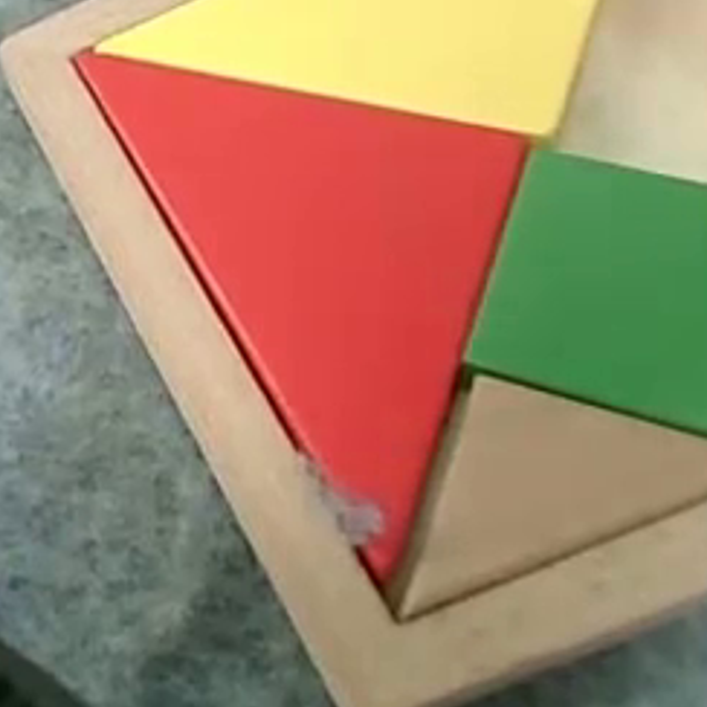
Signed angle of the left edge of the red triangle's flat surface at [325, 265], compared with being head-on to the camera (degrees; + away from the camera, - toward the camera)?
0

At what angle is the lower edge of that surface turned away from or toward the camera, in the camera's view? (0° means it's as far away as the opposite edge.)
30 degrees toward the camera

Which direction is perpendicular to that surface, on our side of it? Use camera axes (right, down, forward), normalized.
[0.03, -0.45, -0.89]

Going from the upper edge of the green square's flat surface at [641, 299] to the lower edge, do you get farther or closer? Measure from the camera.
Closer

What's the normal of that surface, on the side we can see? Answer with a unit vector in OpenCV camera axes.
[0.04, -0.44, -0.90]

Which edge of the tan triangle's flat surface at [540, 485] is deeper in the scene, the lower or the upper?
The upper edge

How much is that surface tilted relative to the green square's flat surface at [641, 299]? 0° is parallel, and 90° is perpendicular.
1 degree

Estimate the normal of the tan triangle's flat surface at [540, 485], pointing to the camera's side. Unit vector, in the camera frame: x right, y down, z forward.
[0.04, -0.42, -0.91]

